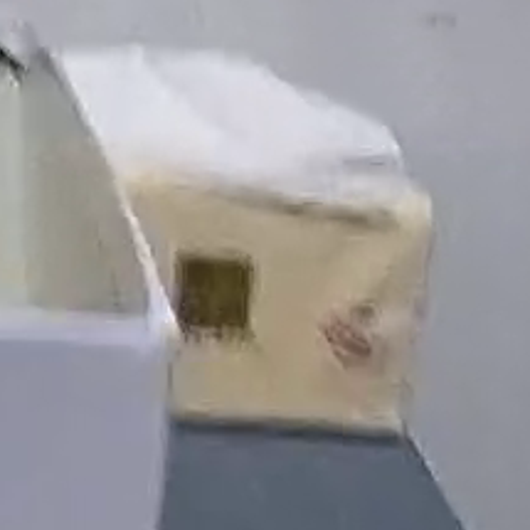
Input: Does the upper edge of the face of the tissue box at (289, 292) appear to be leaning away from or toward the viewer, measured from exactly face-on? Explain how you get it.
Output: Normal (right, down, forward): (0.26, 0.41, -0.88)
Result: toward
